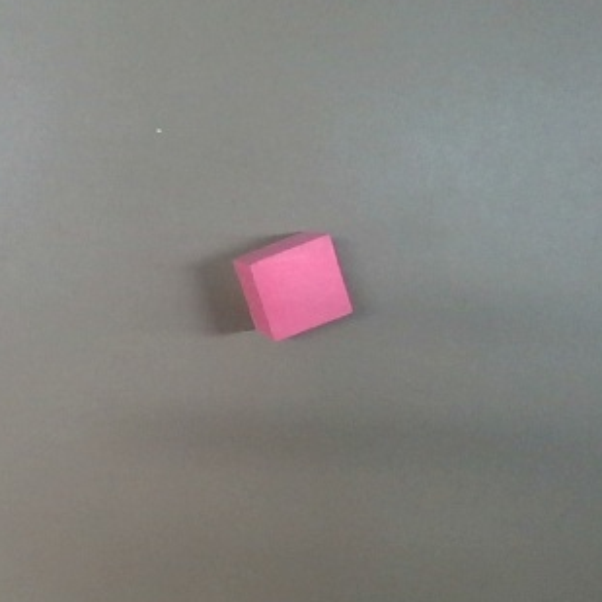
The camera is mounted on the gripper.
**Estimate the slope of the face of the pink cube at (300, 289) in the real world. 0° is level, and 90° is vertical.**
0°

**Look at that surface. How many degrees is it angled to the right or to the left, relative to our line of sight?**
right by 16°

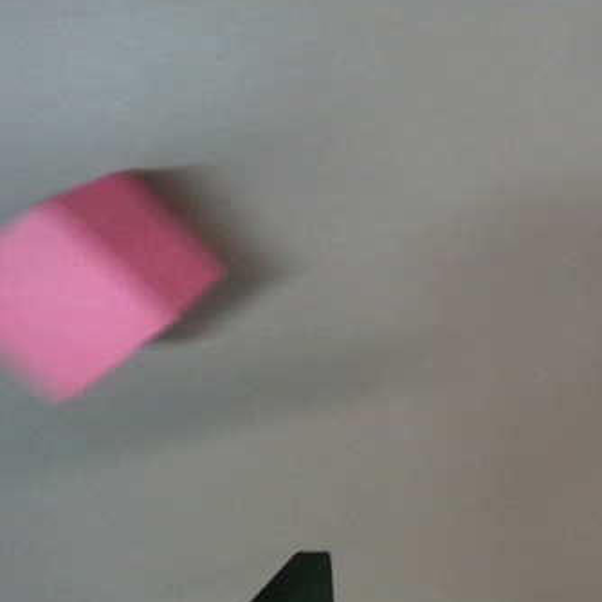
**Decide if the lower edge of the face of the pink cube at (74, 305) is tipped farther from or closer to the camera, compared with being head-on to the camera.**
farther

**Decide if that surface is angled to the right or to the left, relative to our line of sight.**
left

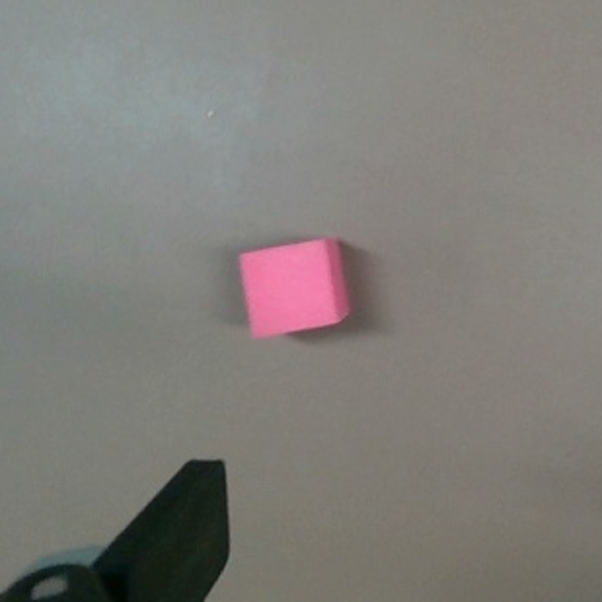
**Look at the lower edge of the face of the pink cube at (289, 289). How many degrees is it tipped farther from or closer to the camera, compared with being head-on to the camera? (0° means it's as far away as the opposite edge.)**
farther by 5°

